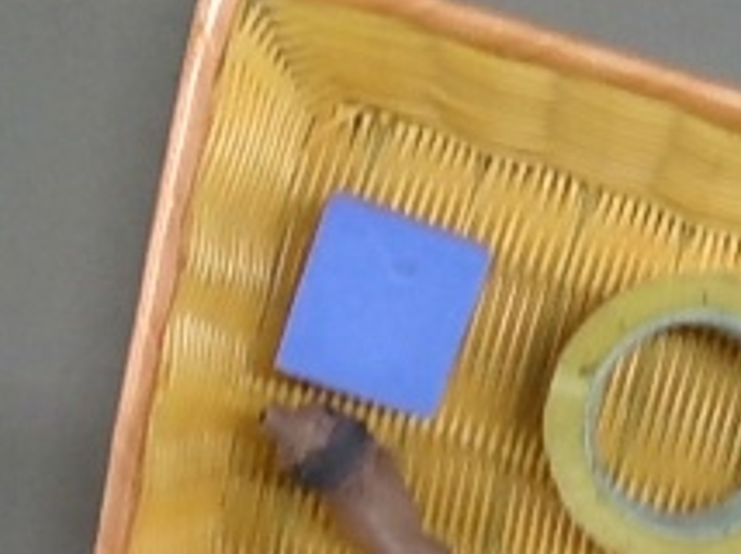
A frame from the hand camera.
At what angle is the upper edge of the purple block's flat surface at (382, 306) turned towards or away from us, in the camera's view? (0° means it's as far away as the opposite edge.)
5° towards.
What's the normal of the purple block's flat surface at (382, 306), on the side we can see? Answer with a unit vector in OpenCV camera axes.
[-0.02, 0.06, -1.00]
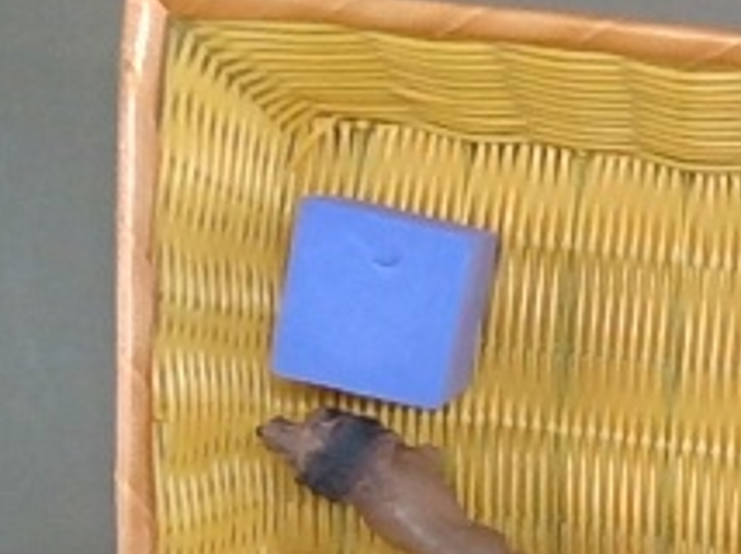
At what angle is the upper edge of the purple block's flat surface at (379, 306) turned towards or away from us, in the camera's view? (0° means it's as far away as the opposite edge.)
4° towards.
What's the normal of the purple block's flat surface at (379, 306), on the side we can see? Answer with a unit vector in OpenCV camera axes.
[-0.21, 0.04, -0.98]
